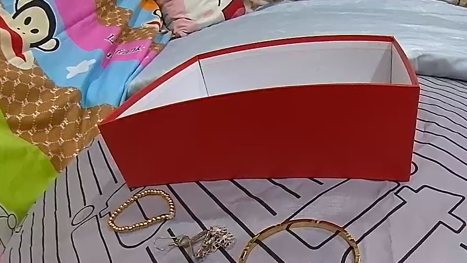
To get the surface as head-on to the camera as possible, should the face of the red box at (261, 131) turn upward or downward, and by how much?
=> Turn it 31 degrees upward
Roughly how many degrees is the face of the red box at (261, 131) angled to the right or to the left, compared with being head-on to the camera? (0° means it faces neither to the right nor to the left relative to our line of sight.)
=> 18 degrees to the left
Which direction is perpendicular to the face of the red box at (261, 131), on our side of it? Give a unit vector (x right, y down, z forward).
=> [-0.33, 0.50, -0.80]
